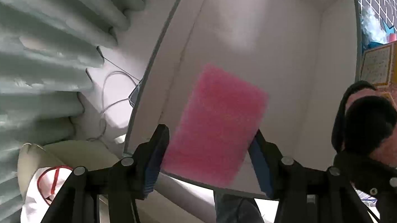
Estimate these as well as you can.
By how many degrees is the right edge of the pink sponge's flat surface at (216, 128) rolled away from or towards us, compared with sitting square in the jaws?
Away by 1 degree.

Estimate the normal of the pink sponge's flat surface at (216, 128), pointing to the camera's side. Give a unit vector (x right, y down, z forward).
[-0.02, 0.00, -1.00]

